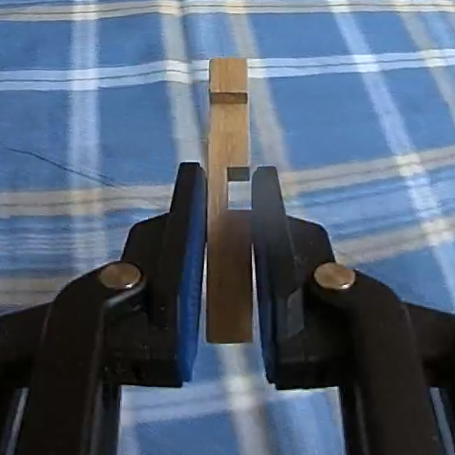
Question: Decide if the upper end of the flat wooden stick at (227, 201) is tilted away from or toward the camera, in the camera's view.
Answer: Away from the camera.

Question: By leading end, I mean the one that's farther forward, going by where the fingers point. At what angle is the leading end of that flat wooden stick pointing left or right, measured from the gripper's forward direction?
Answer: 1° right.

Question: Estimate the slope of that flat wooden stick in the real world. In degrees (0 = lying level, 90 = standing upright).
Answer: 5°.

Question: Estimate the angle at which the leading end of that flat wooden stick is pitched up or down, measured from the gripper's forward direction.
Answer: 36° up.

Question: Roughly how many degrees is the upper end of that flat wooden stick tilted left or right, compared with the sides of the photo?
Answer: 1° right.

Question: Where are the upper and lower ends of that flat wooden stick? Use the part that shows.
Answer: (229, 57) and (226, 343)

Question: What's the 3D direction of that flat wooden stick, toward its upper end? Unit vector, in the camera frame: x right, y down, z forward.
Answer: [0.01, -0.95, 0.32]

